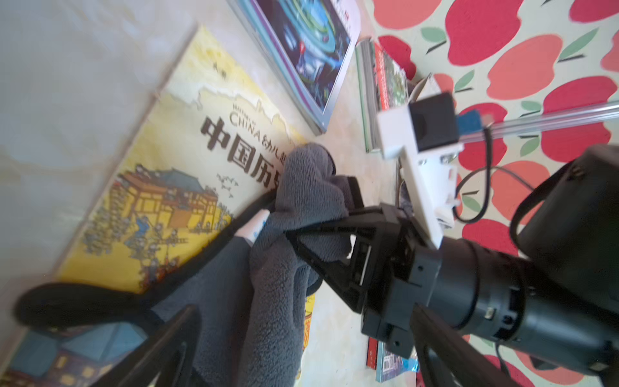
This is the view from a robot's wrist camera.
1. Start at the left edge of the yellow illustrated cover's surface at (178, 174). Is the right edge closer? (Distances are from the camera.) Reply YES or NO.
NO
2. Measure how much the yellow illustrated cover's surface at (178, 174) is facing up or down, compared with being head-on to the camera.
7° up.
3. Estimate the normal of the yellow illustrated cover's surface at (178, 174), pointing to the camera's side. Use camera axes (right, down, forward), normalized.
(0.80, -0.05, -0.59)
